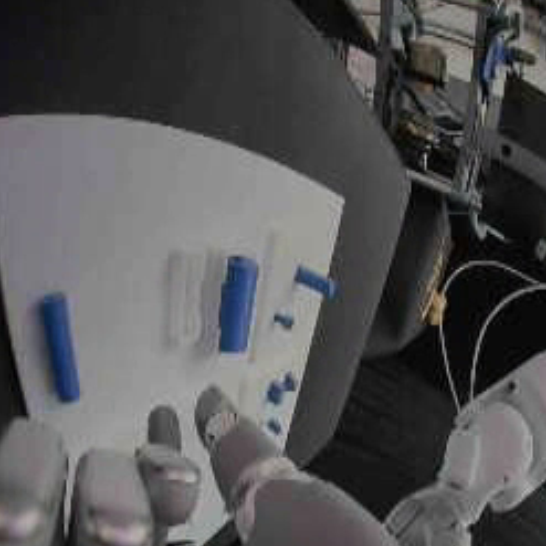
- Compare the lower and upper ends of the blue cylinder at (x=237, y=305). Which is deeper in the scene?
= lower
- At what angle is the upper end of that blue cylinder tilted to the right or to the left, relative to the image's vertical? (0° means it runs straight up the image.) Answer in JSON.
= {"direction": "right", "degrees": 6}
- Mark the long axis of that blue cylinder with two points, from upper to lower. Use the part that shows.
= (x=243, y=256) and (x=232, y=354)
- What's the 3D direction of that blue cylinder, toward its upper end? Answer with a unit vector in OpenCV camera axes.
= (0.18, -0.97, -0.16)
